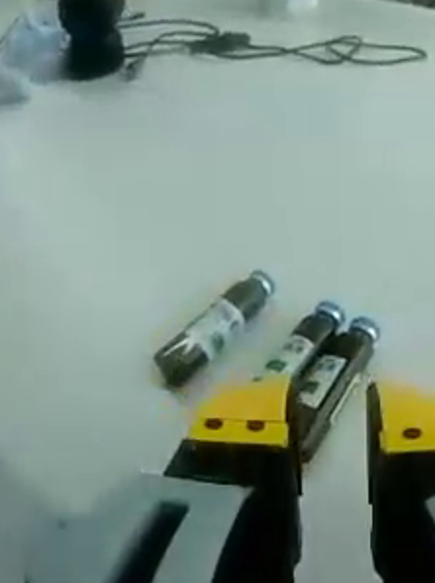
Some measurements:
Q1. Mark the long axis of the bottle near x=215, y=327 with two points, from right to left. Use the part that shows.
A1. x=269, y=277 and x=161, y=376

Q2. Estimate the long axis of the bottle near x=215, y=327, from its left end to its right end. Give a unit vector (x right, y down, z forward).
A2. x=0.70, y=-0.60, z=0.38

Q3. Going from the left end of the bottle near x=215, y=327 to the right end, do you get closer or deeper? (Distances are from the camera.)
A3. Deeper.

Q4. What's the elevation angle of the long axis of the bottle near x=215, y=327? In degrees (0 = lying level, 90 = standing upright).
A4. 1 degree.

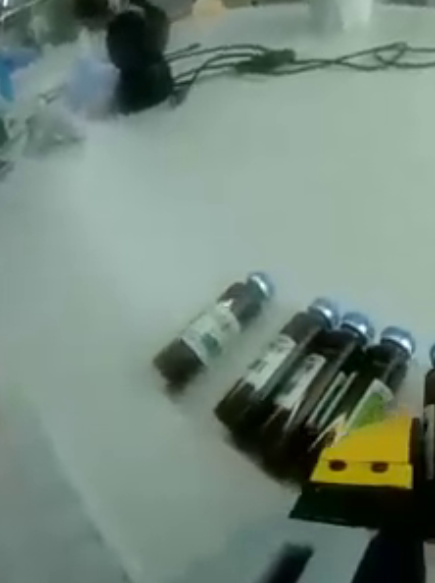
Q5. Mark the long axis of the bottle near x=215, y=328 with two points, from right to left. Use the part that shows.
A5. x=267, y=278 and x=165, y=378

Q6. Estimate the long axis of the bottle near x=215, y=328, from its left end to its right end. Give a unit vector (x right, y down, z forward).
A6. x=0.74, y=-0.62, z=0.27

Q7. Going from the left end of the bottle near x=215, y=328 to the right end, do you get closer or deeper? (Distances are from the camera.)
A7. Deeper.

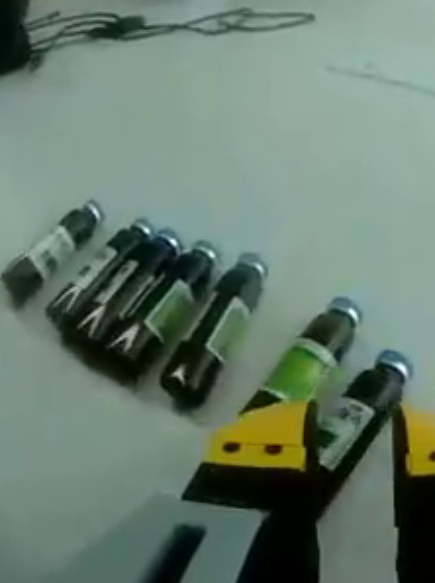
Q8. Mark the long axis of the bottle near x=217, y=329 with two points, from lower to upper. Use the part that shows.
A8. x=175, y=402 and x=260, y=257

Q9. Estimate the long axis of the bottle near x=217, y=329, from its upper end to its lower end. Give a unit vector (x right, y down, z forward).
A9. x=-0.49, y=0.73, z=-0.48

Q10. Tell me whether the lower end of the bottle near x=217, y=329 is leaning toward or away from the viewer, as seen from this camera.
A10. Toward the viewer.

